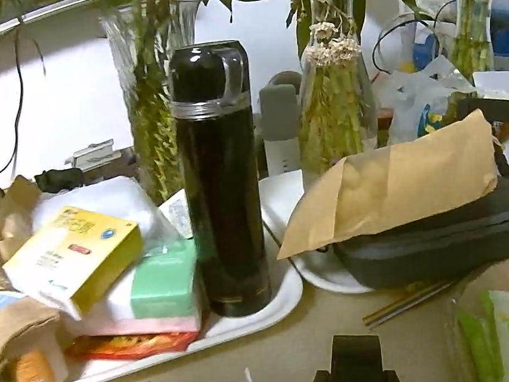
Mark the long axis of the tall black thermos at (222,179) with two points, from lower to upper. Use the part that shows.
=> (245,316) and (208,42)
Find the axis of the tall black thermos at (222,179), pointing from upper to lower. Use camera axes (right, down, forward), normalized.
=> (0.10, 0.90, 0.42)
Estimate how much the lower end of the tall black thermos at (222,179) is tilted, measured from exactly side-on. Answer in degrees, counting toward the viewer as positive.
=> -26
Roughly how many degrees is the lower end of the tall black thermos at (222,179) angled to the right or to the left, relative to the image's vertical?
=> 8° right.
